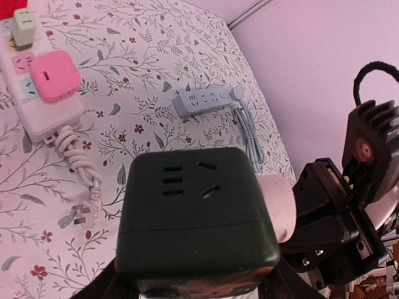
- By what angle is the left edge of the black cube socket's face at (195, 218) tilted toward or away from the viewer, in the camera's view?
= 2° away
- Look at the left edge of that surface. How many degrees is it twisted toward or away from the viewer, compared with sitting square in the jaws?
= 1° away
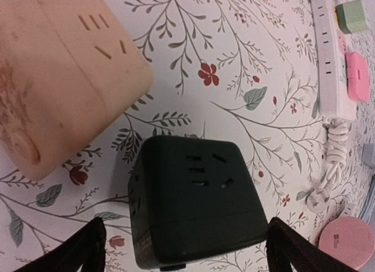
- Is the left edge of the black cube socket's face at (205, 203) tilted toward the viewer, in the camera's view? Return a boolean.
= true
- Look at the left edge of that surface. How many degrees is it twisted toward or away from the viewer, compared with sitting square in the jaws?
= 22° toward
